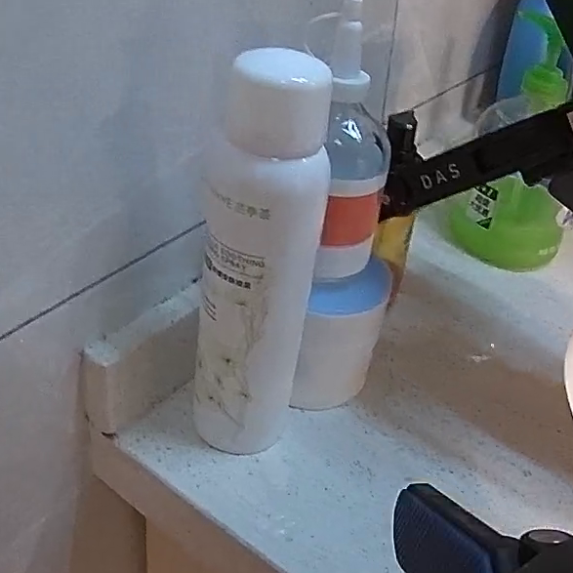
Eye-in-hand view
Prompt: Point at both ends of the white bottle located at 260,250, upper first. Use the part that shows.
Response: 278,48 and 237,453

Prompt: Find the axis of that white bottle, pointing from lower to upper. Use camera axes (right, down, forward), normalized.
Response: x=0.11, y=-0.82, z=-0.56

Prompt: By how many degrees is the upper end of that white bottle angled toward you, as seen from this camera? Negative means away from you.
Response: 34

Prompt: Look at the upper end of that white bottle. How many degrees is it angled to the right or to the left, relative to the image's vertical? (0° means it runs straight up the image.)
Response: 6° right

